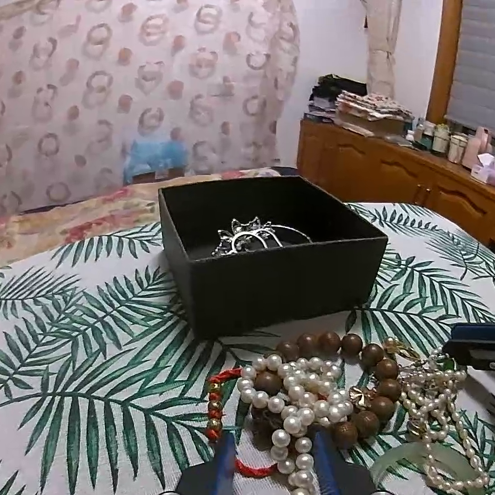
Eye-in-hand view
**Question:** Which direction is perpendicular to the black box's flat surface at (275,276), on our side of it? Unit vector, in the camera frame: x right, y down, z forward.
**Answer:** x=0.34, y=0.48, z=-0.81

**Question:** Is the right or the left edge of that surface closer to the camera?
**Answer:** left

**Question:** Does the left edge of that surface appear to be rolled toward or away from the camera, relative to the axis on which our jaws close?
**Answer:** toward

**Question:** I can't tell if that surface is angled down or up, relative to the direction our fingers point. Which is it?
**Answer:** down

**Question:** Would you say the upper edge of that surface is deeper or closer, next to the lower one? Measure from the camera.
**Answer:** closer

